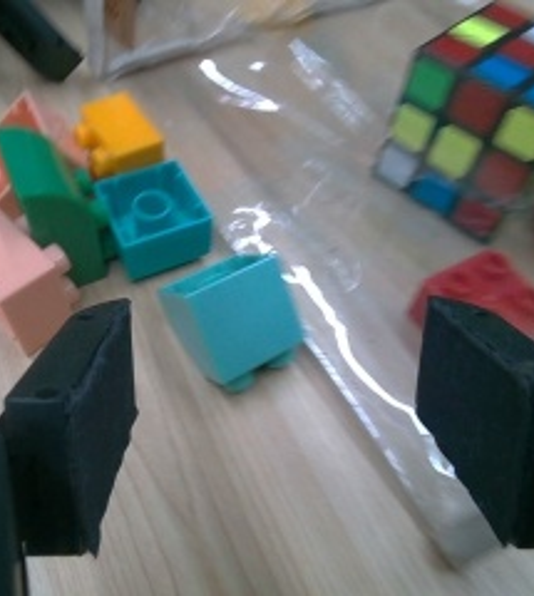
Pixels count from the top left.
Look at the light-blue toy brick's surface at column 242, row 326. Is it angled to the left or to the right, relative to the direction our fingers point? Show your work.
Normal (right, down, forward): [0.45, 0.09, -0.89]
Fingers: [-0.06, -0.29, 0.95]
Result: Right
